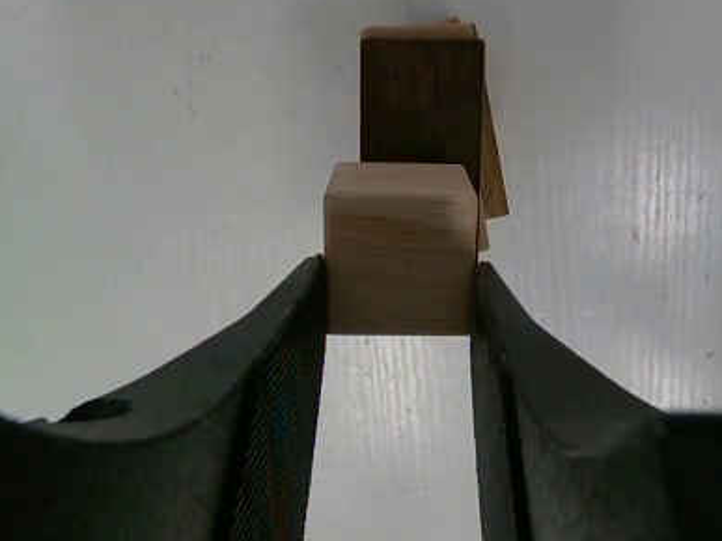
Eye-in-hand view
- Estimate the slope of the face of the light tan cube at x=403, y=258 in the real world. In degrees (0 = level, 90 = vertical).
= 2 degrees
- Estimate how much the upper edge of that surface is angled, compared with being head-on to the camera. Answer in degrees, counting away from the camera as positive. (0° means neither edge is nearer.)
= -12
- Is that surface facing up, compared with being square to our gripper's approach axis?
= Yes
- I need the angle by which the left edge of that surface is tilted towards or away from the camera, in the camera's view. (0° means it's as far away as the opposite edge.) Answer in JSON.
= {"direction": "away", "degrees": 3}
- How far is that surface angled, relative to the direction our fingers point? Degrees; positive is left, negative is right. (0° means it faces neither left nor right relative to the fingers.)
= 1
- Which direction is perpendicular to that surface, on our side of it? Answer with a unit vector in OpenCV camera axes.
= (-0.12, 0.22, -0.97)
